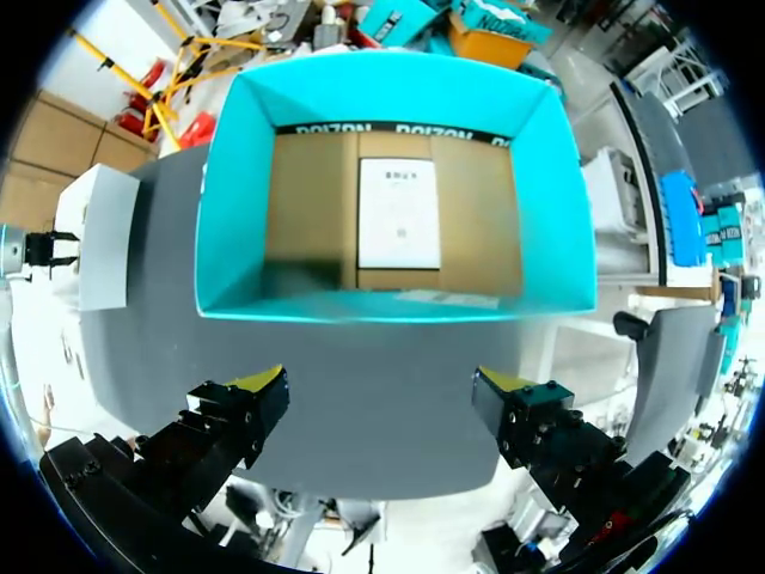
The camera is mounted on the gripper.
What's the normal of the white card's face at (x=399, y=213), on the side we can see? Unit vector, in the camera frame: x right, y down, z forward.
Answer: (0.00, 0.03, -1.00)
